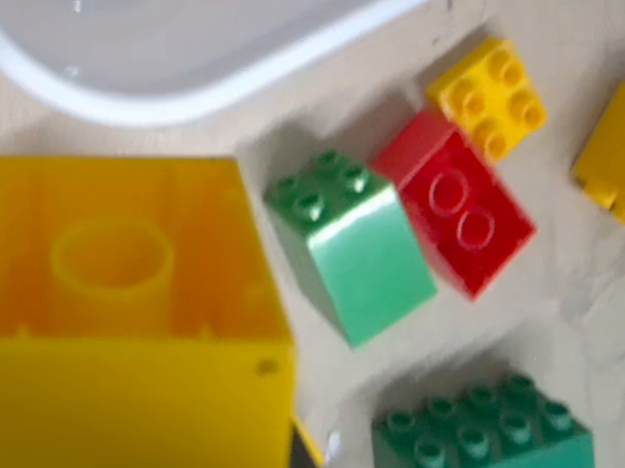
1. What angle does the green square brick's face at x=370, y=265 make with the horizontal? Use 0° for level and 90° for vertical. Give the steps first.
Normal (right, down, forward): [0.37, 0.36, -0.85]
Up: [0.43, 0.36, -0.83]
Result: 3°
